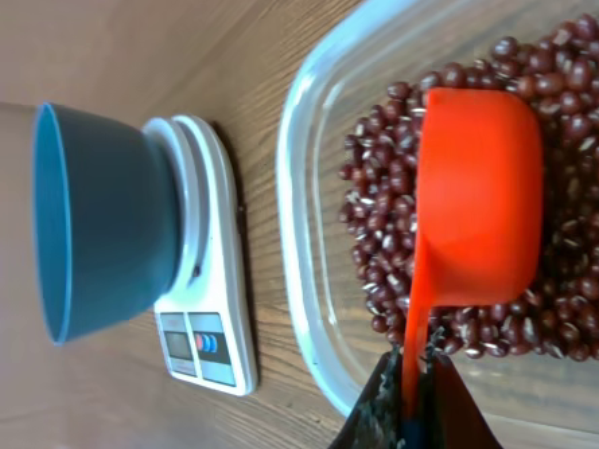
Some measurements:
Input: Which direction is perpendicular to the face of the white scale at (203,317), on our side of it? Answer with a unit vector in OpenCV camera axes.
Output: [-0.84, 0.10, -0.54]
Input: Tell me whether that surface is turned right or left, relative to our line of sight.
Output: Left.
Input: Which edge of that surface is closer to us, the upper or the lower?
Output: Upper.
